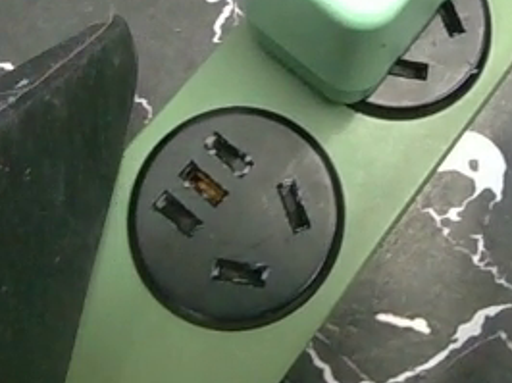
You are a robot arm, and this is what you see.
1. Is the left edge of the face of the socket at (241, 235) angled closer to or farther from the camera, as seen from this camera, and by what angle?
1° farther from the camera
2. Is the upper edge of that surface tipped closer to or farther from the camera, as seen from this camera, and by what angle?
3° farther from the camera
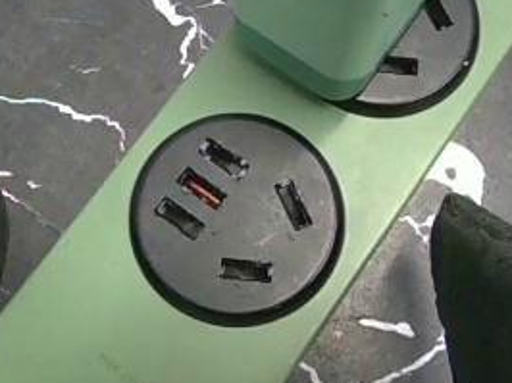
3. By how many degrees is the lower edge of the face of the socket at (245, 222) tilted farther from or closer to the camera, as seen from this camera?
10° closer to the camera
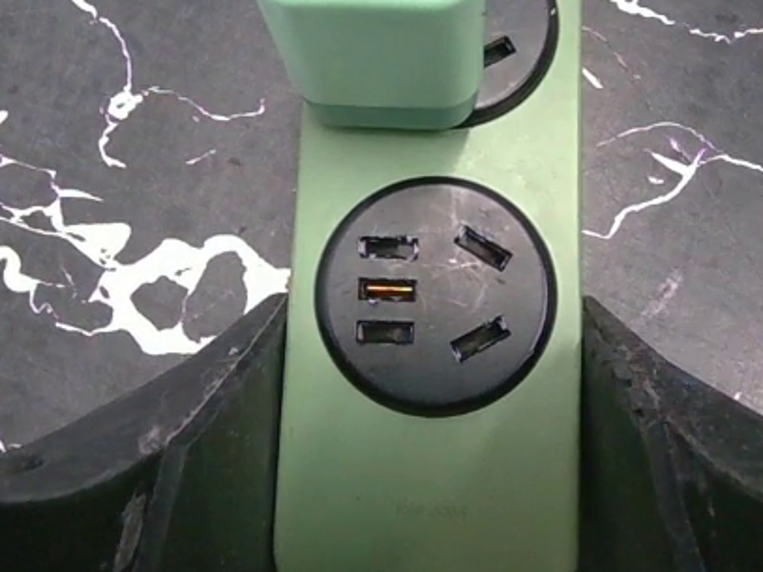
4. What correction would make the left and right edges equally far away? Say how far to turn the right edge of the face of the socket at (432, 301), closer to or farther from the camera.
0°
